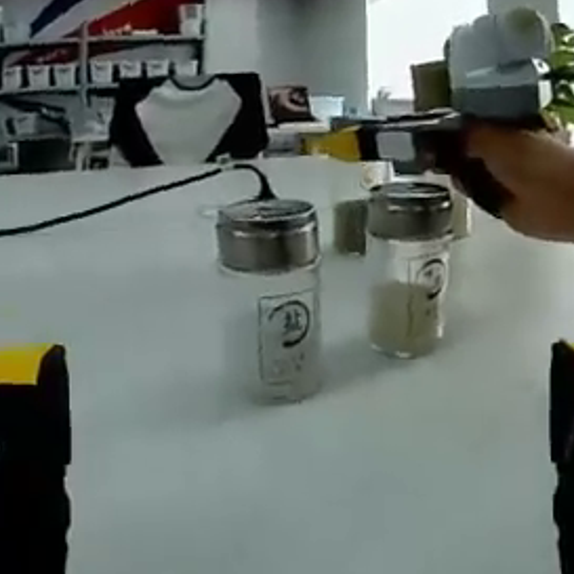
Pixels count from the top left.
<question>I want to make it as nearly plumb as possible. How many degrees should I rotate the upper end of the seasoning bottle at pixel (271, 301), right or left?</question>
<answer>Turn it left by 7°.</answer>
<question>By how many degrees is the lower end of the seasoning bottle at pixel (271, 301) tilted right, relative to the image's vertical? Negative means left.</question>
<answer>2</answer>
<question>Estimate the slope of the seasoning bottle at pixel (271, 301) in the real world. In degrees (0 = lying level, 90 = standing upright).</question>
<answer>80°.</answer>
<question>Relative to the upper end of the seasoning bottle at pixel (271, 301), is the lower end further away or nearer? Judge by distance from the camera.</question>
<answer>Further away.</answer>
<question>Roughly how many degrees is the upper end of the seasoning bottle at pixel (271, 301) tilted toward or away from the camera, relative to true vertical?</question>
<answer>Away by 7°.</answer>
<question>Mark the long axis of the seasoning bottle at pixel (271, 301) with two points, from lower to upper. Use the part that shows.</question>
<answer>(275, 401) and (267, 200)</answer>
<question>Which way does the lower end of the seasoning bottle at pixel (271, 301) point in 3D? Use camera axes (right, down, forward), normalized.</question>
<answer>x=0.03, y=0.96, z=0.26</answer>
